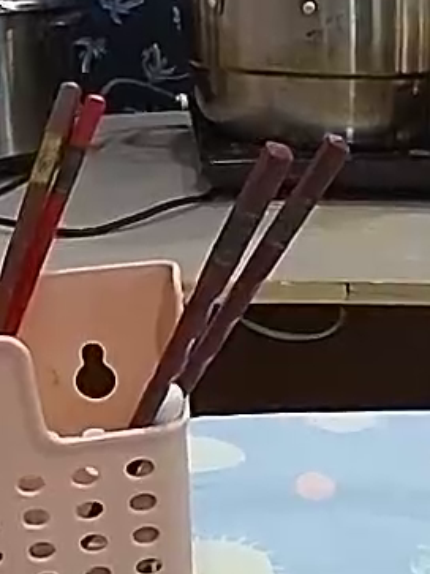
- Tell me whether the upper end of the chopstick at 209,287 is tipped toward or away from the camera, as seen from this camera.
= toward the camera
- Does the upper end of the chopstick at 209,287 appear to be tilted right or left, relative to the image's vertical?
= right
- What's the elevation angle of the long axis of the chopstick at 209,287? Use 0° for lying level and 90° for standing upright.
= 58°
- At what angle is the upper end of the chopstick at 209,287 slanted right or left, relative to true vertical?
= 24° right
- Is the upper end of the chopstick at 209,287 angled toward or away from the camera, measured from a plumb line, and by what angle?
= 23° toward the camera
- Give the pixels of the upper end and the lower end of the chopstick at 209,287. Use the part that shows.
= 284,144 and 135,431
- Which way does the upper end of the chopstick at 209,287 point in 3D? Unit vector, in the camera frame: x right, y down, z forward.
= (0.36, -0.70, -0.62)
